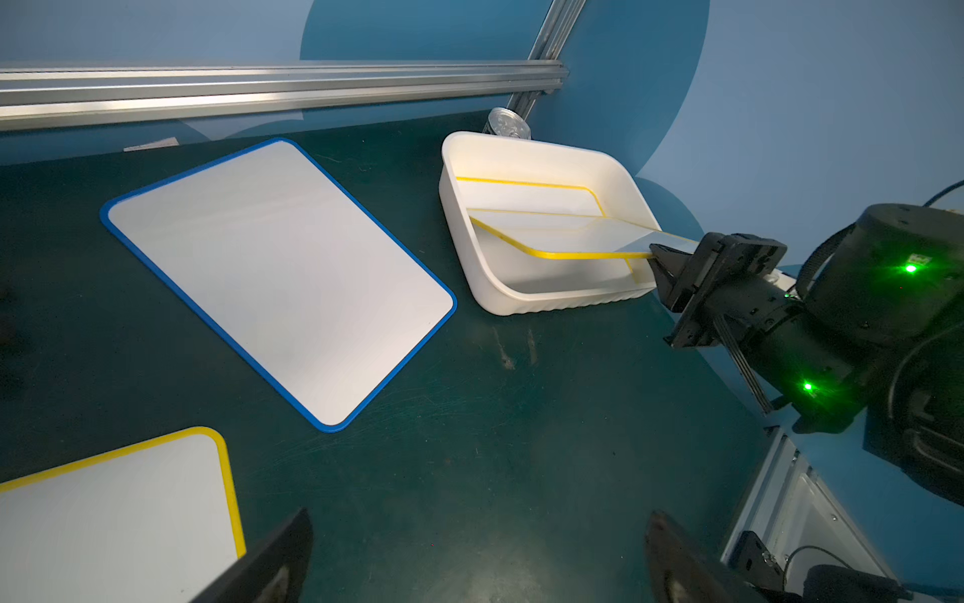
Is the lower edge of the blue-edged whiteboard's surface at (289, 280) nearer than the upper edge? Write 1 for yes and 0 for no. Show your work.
Normal (right, down, forward): x=0.38, y=-0.46, z=-0.80
Result: 1
